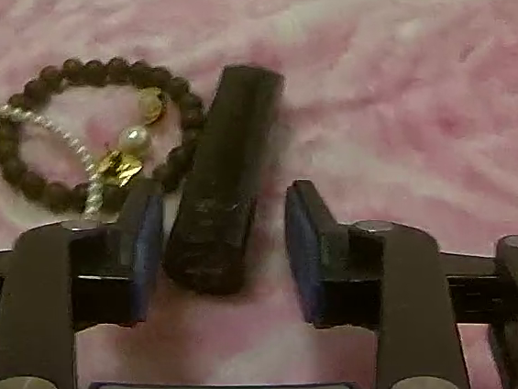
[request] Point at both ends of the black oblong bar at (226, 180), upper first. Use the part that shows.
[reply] (253, 65) and (199, 294)
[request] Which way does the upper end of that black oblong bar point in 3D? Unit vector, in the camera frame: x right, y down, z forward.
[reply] [0.14, -0.76, 0.63]
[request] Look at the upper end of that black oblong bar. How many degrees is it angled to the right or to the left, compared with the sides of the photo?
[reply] 13 deg to the right
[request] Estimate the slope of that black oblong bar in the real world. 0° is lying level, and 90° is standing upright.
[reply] 1 deg
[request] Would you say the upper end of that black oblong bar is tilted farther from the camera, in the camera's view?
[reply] Yes
